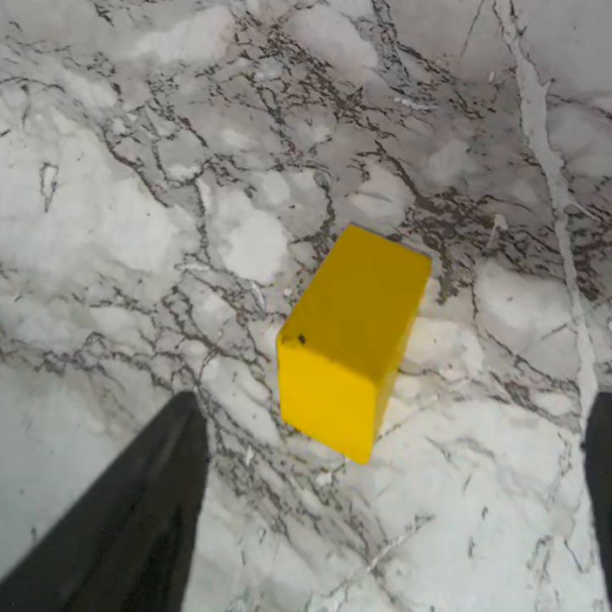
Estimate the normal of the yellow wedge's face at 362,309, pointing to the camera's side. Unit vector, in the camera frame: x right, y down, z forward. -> x=-0.05, y=-0.56, z=-0.83
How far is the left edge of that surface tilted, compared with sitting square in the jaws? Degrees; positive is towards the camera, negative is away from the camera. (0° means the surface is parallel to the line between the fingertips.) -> 3
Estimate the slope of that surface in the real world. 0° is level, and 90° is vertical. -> 44 deg
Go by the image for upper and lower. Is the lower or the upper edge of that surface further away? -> the upper edge
